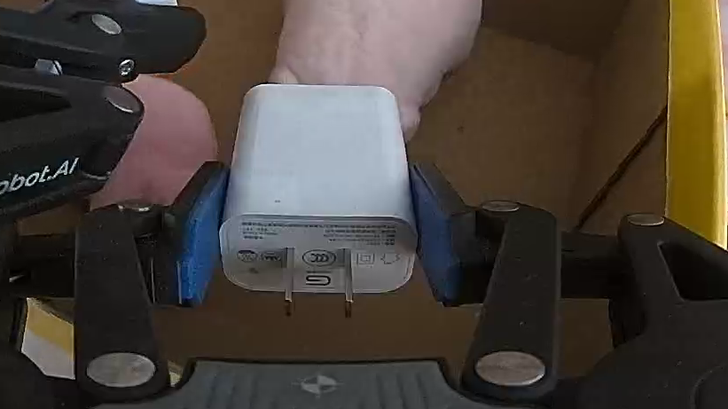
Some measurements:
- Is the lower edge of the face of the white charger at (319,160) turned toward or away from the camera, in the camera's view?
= toward
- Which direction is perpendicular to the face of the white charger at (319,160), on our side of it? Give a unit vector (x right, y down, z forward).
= [0.05, -0.66, -0.75]
